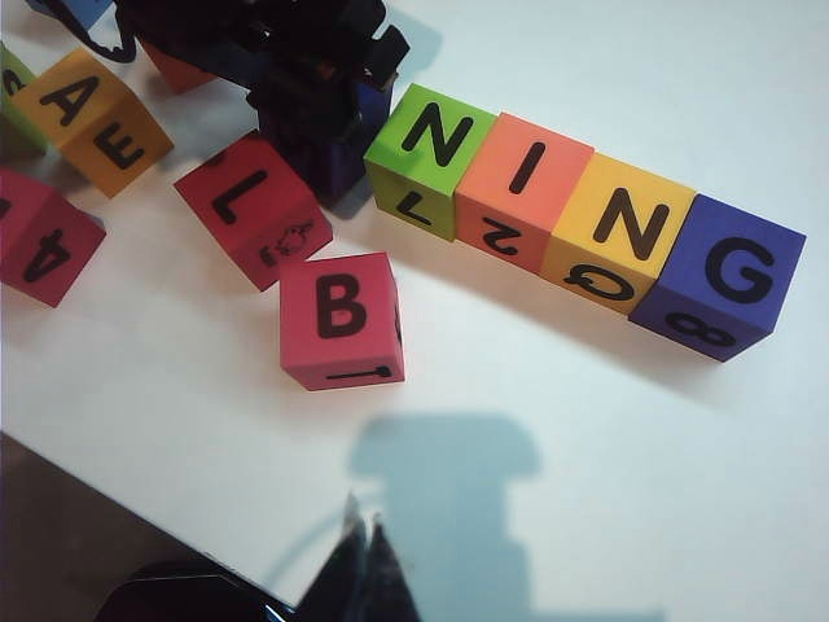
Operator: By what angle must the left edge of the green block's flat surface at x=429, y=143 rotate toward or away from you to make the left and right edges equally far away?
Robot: Turn it 5° toward me.
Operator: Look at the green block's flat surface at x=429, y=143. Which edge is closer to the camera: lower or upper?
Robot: Lower.
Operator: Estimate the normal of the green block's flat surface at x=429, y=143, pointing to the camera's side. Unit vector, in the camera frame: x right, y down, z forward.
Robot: (-0.09, -0.33, -0.94)
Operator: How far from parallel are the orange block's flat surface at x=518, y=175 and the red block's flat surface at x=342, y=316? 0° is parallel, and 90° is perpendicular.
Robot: 1°.
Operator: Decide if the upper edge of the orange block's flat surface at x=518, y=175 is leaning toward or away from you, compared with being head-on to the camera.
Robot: Away.
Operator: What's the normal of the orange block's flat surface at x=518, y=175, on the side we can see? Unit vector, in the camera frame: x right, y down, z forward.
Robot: (-0.07, -0.32, -0.94)
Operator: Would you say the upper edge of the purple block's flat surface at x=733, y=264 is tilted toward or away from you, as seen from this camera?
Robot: Away.
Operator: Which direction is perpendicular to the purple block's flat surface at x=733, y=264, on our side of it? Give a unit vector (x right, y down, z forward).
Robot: (-0.09, -0.33, -0.94)
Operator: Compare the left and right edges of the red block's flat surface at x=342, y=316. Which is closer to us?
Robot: Right.
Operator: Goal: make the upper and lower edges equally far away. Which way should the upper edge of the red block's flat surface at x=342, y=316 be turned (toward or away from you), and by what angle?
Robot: Turn it 19° toward me.
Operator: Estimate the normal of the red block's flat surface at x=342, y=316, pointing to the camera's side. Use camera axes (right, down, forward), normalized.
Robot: (-0.07, -0.34, -0.94)
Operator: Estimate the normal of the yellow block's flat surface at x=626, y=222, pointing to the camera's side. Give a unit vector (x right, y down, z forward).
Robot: (-0.08, -0.32, -0.94)
